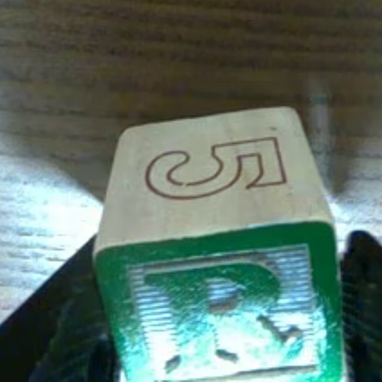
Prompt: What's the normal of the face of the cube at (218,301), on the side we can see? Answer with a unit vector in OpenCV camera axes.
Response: [-0.01, 0.50, -0.86]

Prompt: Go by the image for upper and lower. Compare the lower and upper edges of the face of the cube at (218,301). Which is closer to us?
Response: the upper edge

